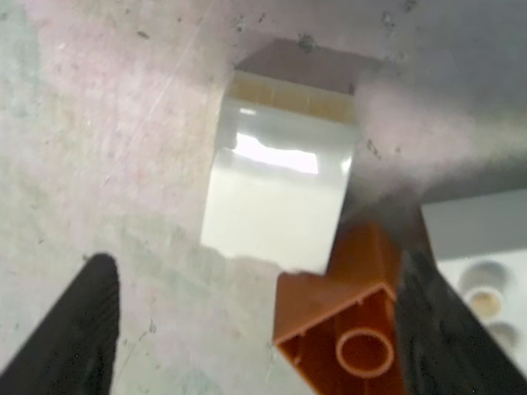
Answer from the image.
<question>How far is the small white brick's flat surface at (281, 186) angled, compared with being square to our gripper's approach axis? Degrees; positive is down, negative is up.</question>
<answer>-10</answer>
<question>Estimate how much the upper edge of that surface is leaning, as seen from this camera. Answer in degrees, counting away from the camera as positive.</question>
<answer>-37</answer>
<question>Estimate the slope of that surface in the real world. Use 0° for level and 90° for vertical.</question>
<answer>2 deg</answer>
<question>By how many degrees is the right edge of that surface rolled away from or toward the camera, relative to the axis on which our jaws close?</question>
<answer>6 deg toward</answer>
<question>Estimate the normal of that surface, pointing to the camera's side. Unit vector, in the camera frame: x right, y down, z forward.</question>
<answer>(-0.07, 0.62, -0.78)</answer>
